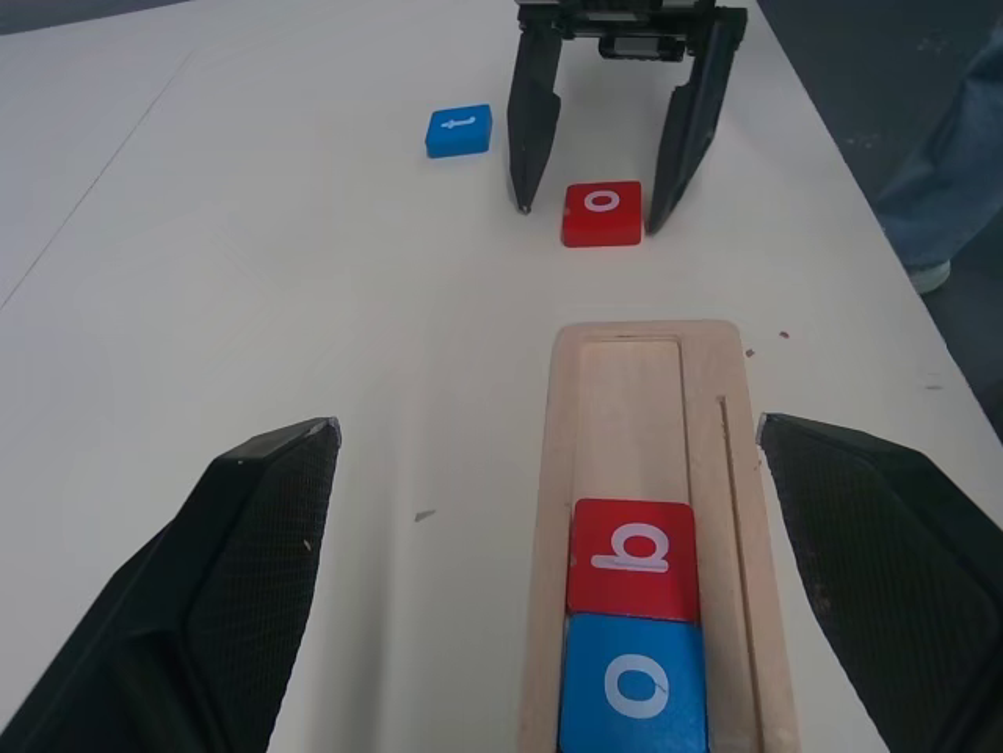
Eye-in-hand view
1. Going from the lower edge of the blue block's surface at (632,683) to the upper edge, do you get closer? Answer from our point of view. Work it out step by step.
Normal (right, down, forward): x=-0.19, y=-0.64, z=-0.74
Result: No
